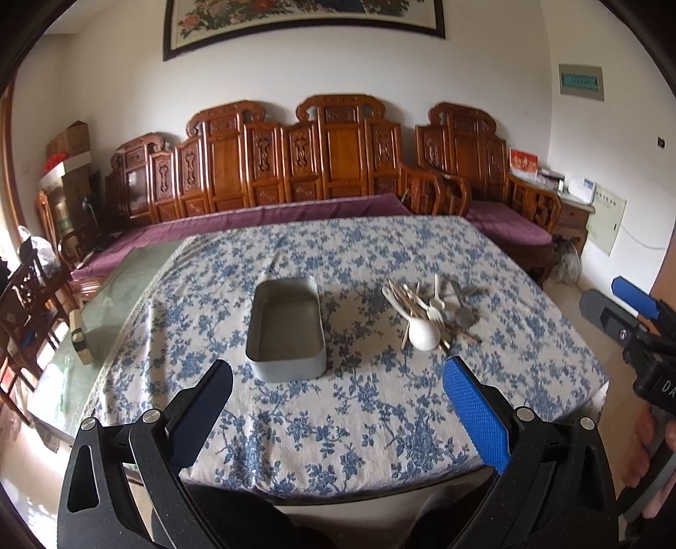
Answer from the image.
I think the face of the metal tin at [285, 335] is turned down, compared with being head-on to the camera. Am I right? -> no
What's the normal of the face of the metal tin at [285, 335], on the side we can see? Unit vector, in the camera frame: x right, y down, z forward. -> [-0.03, -0.82, -0.57]
